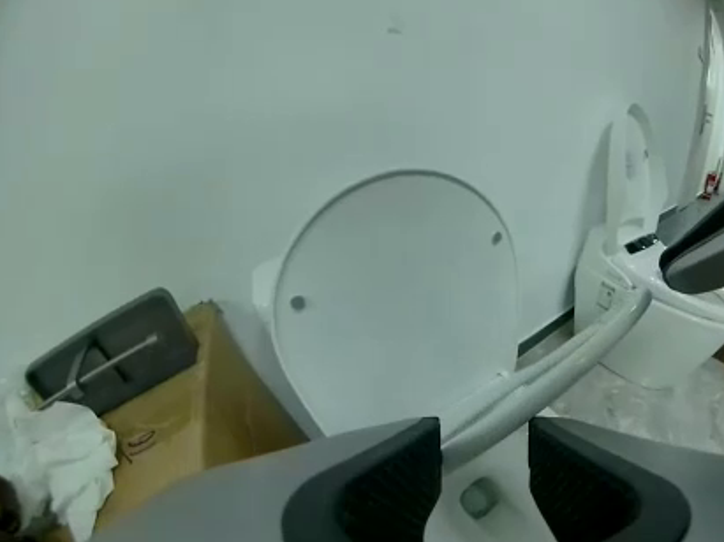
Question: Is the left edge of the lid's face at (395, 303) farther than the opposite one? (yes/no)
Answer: No.

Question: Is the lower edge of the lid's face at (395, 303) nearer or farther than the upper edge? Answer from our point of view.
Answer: Farther.

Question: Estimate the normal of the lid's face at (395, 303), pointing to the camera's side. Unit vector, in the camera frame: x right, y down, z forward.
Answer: [0.28, 0.26, -0.92]

